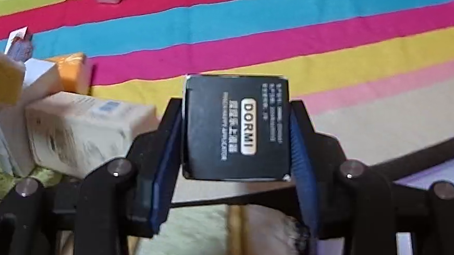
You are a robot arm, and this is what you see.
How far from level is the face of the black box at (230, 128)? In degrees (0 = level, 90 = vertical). 15 degrees.
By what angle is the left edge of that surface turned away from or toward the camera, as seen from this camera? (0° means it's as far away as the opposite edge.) Away by 2 degrees.
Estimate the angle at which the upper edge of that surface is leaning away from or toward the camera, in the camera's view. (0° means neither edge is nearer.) Away by 14 degrees.
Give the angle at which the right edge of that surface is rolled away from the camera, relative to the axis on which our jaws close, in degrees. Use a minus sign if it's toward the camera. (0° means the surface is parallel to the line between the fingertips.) -1
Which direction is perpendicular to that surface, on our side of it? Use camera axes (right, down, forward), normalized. [-0.04, -0.25, -0.97]
